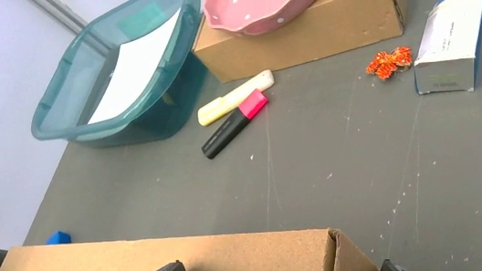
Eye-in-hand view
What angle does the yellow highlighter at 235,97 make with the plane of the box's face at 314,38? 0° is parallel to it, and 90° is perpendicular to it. 22°
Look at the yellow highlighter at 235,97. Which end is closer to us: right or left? Right
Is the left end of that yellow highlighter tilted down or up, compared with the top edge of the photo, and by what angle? Down by 33°
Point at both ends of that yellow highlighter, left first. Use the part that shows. 198,121 and 272,73
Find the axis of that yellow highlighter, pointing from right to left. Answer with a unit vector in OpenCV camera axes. x=-0.79, y=0.46, z=0.40
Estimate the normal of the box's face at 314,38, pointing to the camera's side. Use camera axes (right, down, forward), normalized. x=-0.27, y=0.81, z=-0.52
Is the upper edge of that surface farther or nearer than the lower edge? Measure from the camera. Nearer
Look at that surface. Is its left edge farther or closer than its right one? Farther
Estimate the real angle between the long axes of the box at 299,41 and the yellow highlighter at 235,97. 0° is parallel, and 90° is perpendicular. 24°
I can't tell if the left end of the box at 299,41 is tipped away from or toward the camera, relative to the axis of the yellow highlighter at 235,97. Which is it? Away
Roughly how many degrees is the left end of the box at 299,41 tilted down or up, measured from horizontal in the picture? Down by 13°
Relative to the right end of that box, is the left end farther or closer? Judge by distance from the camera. Farther
